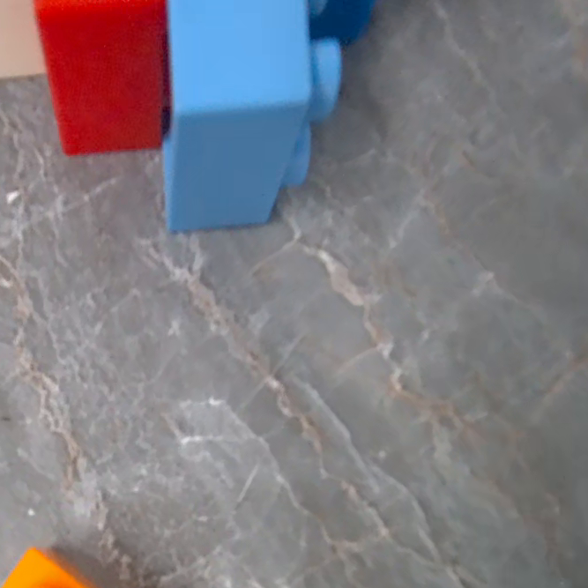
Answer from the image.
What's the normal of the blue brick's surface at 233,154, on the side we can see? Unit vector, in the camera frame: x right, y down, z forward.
[0.08, 0.92, -0.38]
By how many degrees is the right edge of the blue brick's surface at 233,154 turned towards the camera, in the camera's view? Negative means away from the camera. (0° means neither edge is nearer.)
-8
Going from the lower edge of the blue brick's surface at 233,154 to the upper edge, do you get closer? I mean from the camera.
Yes.
